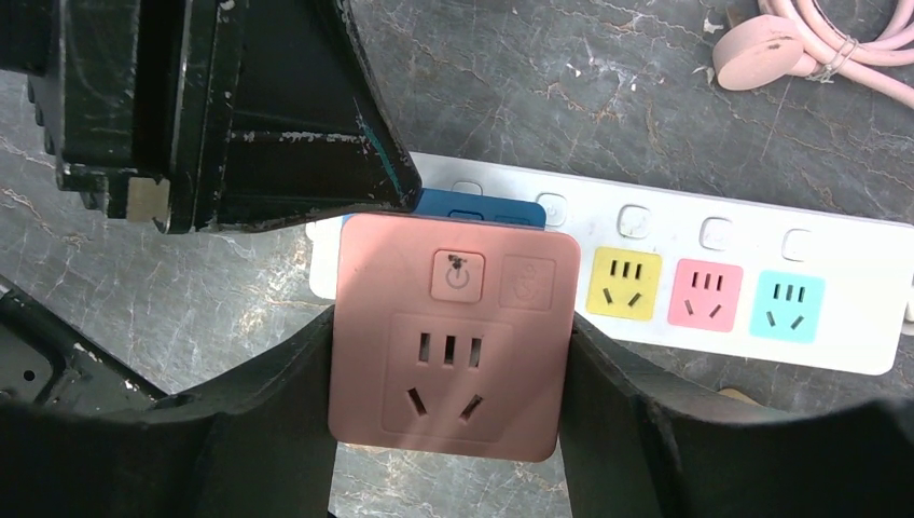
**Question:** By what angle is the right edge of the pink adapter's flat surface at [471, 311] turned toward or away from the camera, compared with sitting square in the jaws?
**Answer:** 0 degrees

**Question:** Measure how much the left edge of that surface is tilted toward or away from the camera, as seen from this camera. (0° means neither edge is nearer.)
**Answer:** Toward by 2 degrees

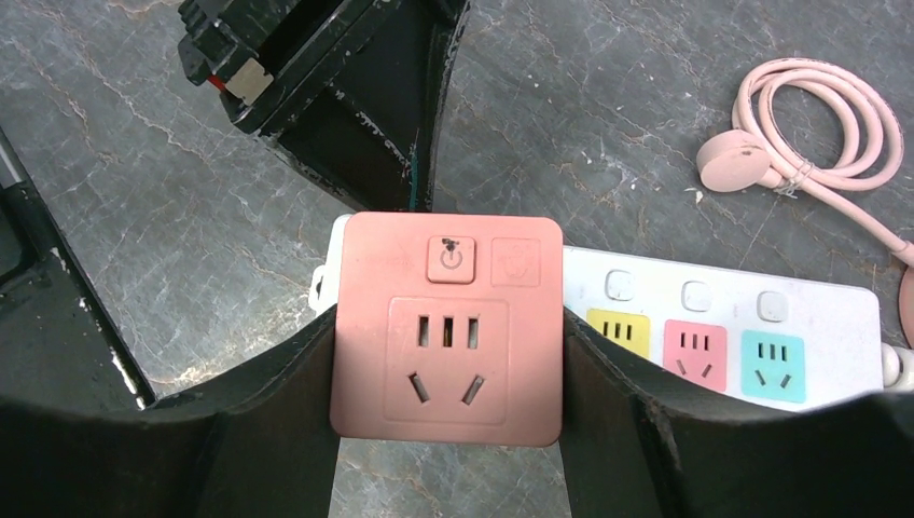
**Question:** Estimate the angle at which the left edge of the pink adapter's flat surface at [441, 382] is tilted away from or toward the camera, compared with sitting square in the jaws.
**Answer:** Away by 1 degree

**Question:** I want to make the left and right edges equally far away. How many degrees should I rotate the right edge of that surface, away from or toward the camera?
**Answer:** Turn it away from the camera by 3 degrees

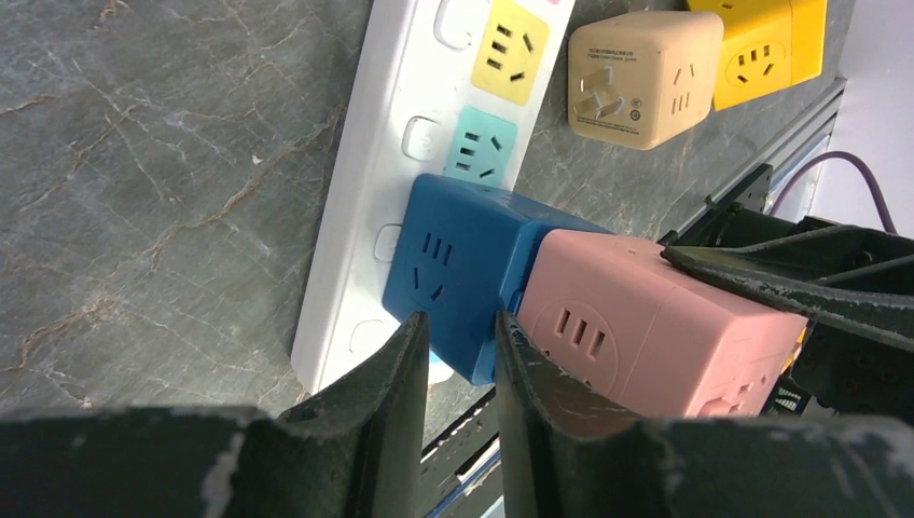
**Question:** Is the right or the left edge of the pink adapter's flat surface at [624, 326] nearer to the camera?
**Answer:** Right

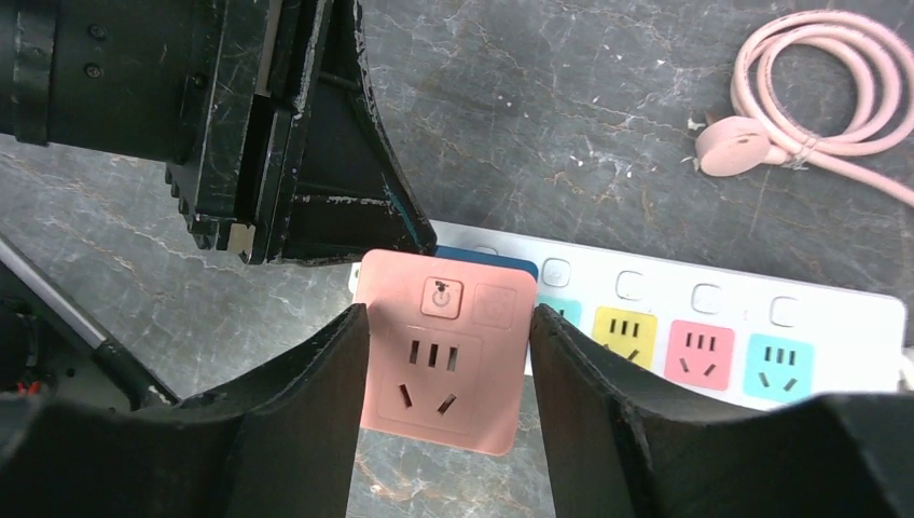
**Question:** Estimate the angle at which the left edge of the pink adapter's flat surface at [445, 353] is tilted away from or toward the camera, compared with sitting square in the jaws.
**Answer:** Away by 6 degrees

